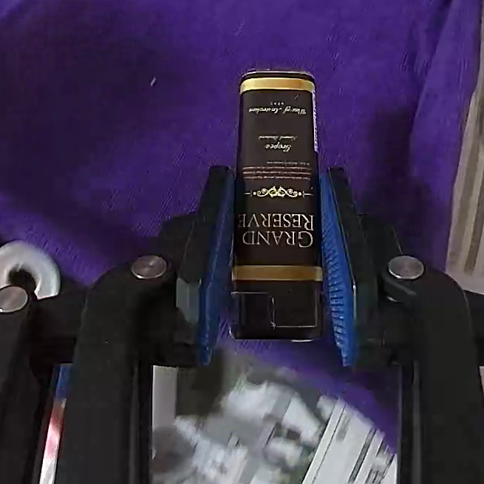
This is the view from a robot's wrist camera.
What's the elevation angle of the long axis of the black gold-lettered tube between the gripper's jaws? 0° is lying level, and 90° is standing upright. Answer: 1°.
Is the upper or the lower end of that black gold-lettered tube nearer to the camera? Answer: The lower end.
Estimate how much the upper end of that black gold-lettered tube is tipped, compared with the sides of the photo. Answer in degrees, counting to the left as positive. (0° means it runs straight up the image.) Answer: 0
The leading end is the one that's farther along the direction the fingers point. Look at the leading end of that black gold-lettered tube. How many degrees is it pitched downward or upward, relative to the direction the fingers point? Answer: Upward by 41°.
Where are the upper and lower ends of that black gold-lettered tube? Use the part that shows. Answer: 276,71 and 276,340
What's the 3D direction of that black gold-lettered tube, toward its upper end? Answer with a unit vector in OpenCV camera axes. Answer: (0.03, -0.98, 0.20)
